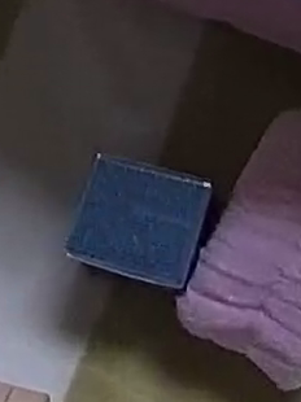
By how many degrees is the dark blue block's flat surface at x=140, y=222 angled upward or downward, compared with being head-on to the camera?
upward by 9°
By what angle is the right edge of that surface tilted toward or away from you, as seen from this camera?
toward me by 8°
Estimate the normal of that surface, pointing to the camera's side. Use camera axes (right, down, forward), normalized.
(-0.12, -0.17, -0.98)
